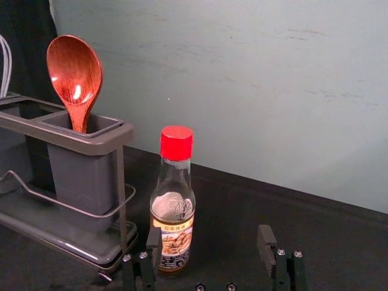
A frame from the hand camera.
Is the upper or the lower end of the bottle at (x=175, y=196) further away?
lower
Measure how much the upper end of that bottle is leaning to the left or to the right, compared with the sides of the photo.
1 deg left
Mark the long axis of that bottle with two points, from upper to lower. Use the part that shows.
(x=173, y=125) and (x=176, y=275)
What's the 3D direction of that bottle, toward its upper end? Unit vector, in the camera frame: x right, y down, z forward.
(0.01, -0.94, -0.35)
